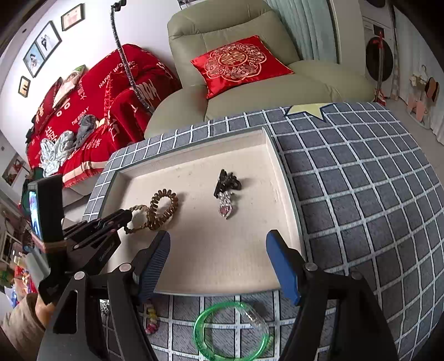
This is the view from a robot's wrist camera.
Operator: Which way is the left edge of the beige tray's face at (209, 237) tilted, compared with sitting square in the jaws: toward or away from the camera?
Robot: Away.
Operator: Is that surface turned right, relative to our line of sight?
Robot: No.
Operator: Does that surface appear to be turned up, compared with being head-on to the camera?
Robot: Yes.
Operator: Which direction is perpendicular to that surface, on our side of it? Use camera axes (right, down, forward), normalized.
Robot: (-0.28, -0.60, -0.75)
